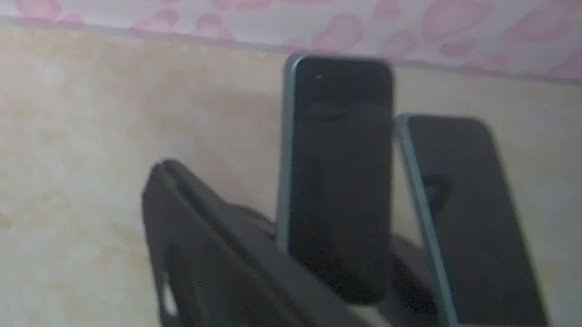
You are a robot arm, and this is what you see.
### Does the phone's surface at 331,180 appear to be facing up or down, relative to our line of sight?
down

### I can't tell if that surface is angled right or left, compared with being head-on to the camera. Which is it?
right

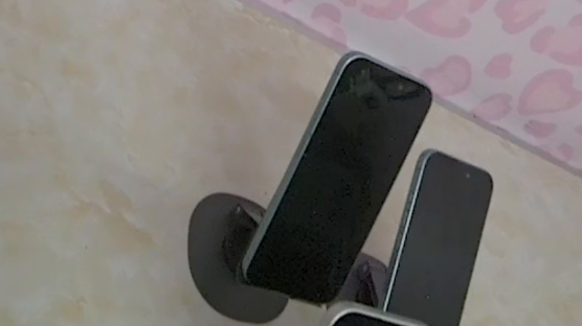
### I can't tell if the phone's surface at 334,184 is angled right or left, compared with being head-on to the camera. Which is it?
right

